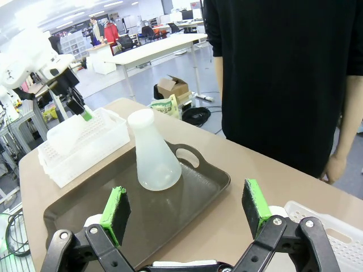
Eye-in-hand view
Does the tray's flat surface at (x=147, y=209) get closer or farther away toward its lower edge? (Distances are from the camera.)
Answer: closer
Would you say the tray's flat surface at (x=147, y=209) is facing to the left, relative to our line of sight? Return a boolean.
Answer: true
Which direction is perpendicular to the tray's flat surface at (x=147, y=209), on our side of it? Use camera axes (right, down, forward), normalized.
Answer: x=-0.19, y=-0.80, z=-0.58
